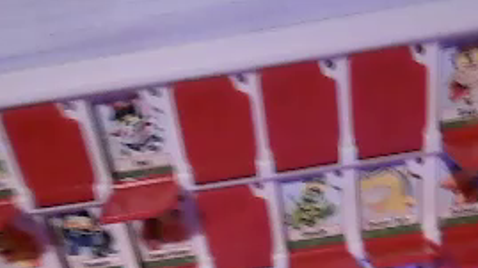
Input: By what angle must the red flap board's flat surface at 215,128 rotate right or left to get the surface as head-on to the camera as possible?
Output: Turn it right by 2°
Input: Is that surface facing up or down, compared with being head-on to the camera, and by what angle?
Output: Down by 15°
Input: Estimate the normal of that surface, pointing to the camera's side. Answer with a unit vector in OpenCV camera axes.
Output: x=-0.01, y=0.27, z=-0.96
